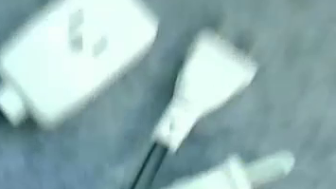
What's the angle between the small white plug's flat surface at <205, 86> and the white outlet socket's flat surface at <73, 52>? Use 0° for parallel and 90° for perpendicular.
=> 7°
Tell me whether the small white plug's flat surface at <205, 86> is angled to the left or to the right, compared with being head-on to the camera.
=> to the right
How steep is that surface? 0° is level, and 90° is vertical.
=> 1°
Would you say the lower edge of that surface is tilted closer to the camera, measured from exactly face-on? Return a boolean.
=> true
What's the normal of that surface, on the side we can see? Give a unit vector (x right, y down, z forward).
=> x=0.25, y=-0.25, z=-0.94
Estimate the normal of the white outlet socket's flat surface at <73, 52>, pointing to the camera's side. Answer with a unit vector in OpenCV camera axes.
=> x=0.31, y=-0.15, z=-0.94
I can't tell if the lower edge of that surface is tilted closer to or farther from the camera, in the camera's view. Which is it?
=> closer to the camera
